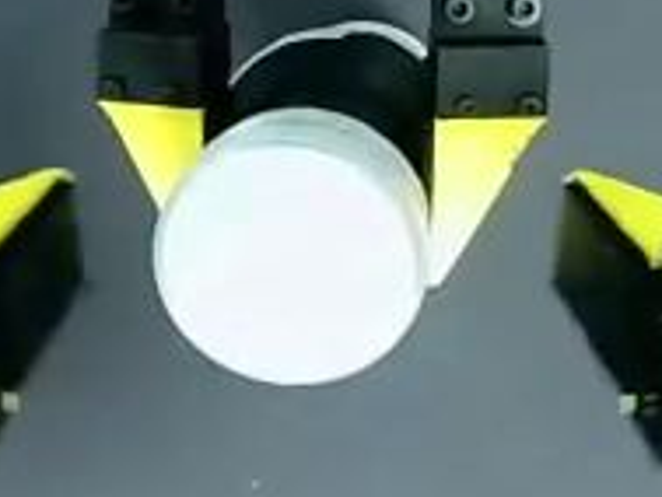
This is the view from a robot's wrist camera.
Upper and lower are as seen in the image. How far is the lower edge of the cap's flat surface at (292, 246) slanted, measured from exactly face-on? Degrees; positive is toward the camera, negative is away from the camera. -14
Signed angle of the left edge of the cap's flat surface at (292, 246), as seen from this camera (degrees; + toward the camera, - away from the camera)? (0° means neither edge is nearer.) -7
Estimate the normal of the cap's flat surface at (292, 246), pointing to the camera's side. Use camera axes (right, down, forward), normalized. x=-0.07, y=0.25, z=-0.97
